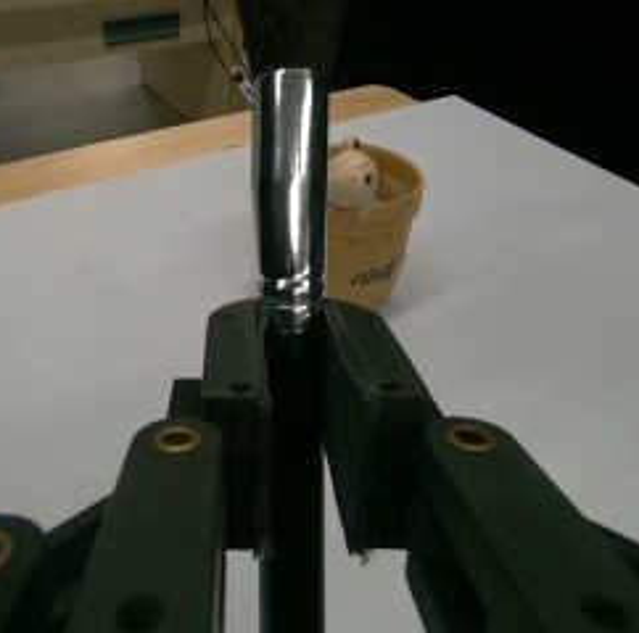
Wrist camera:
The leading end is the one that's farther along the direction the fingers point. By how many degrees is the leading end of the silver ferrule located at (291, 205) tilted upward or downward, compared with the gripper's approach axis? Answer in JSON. {"direction": "up", "degrees": 75}
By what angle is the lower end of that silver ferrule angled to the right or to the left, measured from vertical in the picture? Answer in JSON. {"direction": "none", "degrees": 0}
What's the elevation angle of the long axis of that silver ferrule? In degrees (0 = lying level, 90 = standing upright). 50°
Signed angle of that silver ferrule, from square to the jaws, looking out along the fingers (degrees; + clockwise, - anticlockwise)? 0
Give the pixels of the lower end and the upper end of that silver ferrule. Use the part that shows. (291, 331) and (291, 69)
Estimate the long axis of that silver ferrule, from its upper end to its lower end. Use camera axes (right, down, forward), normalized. [0.00, 1.00, 0.04]
